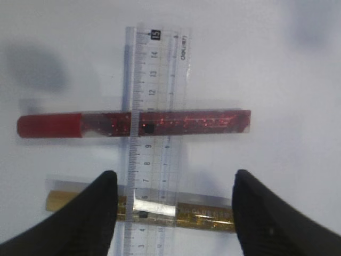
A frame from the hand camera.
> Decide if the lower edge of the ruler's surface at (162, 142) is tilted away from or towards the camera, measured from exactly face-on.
away from the camera
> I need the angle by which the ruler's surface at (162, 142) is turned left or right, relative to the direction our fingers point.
10° right
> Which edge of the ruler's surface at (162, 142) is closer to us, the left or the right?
the left edge
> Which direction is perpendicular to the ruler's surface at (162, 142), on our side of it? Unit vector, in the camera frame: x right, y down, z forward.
x=0.17, y=0.21, z=-0.96
